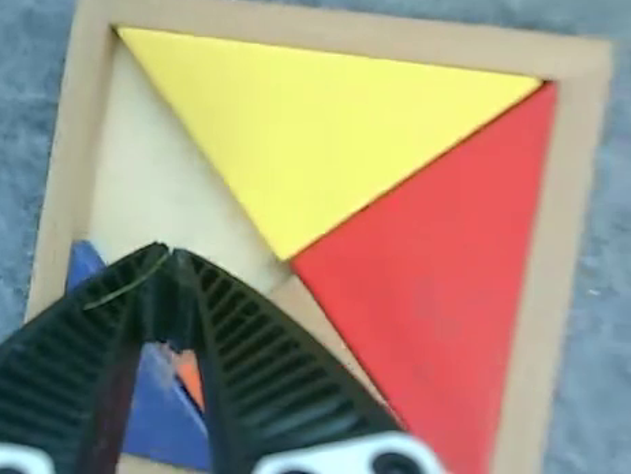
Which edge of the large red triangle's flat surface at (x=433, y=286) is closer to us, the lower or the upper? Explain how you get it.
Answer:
Normal (right, down, forward): [0.01, 0.12, -0.99]
Result: upper
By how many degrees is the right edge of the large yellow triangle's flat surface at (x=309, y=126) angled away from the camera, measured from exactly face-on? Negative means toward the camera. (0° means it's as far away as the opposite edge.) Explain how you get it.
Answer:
Normal (right, down, forward): [-0.02, 0.09, -1.00]
Result: -1
